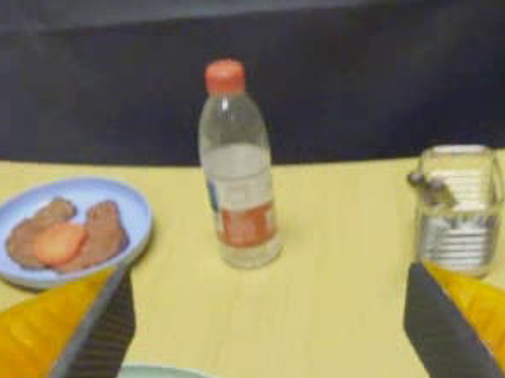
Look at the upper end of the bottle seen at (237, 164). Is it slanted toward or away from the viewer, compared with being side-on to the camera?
toward the viewer
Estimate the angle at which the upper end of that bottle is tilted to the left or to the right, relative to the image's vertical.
to the left by 8°
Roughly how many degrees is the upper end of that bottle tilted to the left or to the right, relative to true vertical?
to the right by 5°
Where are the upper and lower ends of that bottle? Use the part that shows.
(223, 60) and (252, 267)
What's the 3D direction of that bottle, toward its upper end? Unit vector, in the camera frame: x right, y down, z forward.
x=-0.10, y=-0.87, z=-0.48
